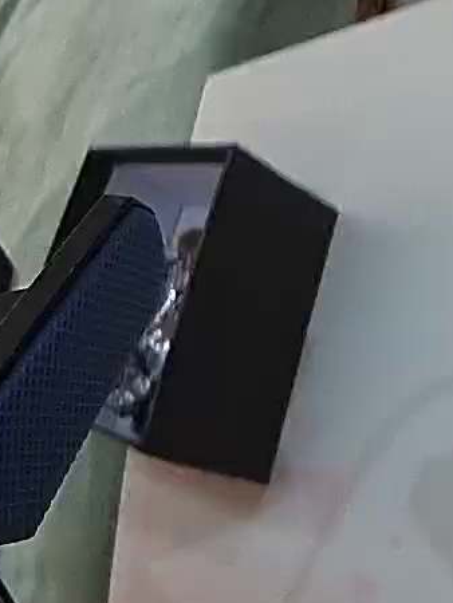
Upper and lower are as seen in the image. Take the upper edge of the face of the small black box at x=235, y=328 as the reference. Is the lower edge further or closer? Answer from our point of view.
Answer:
Further.
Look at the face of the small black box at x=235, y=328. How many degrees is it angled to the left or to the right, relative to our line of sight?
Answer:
Right by 42°.
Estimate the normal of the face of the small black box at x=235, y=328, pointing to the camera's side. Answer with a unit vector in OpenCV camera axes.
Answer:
[0.65, 0.09, -0.75]
